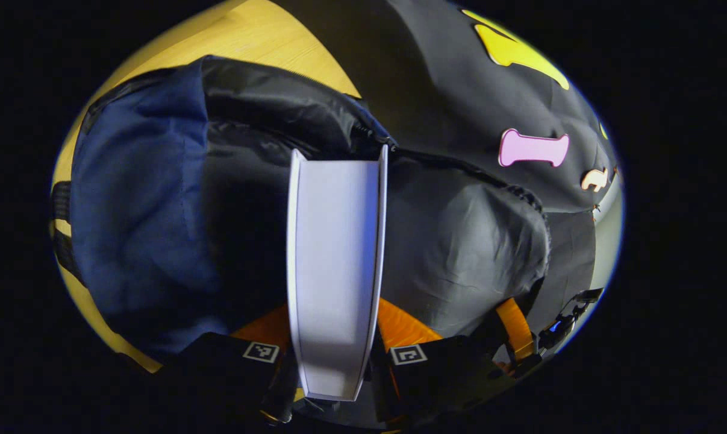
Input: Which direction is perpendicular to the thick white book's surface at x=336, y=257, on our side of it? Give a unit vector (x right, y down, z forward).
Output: (0.07, -0.06, -1.00)
